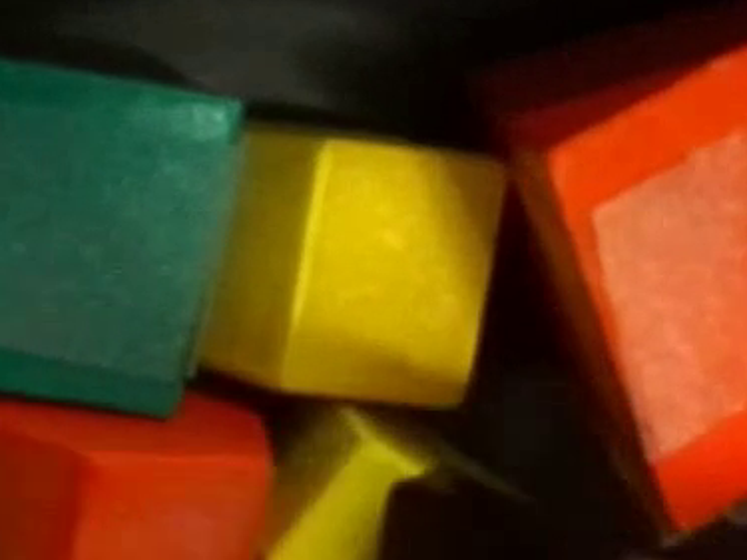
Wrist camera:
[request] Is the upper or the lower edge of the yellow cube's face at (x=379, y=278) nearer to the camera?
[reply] the upper edge
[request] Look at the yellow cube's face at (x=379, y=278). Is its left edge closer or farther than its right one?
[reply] closer
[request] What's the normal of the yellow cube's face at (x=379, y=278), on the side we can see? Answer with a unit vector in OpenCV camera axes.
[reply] x=0.52, y=0.18, z=-0.84
